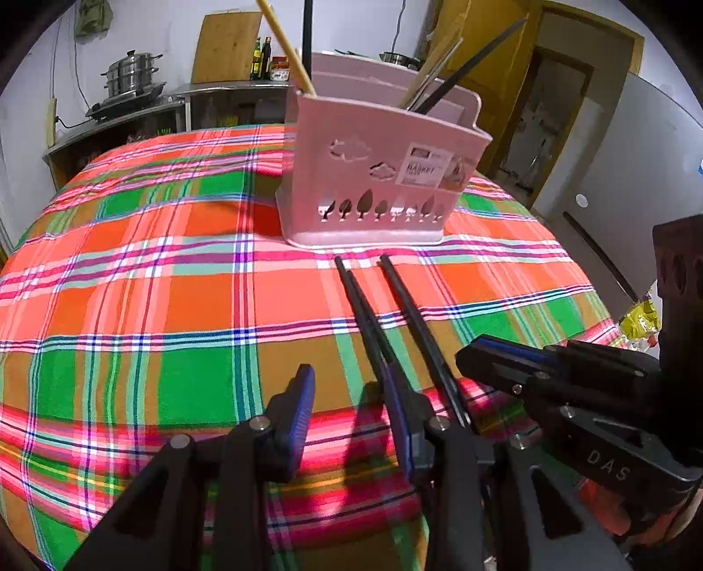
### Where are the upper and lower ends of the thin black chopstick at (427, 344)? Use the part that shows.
(381, 255) and (469, 433)

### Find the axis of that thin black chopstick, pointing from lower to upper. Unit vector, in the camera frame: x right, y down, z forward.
x=-0.31, y=-0.75, z=0.59

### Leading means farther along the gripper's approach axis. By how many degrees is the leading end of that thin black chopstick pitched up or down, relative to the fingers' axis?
39° up

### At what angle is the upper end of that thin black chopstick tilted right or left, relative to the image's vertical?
26° left

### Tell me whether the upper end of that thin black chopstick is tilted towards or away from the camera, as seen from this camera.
Away

